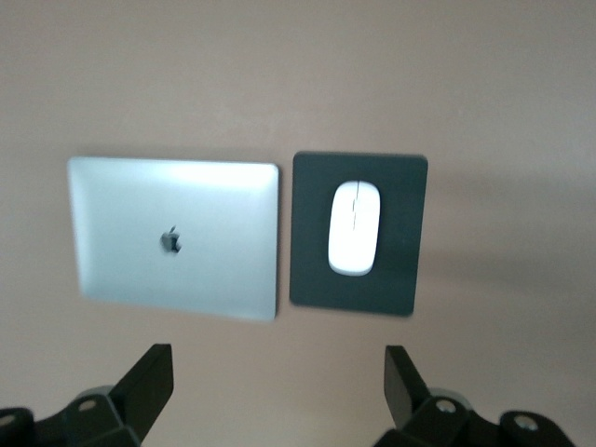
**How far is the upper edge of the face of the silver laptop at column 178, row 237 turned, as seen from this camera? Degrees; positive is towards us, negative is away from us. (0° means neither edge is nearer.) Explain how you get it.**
Normal (right, down, forward): [-0.18, 0.20, -0.96]
Result: 15

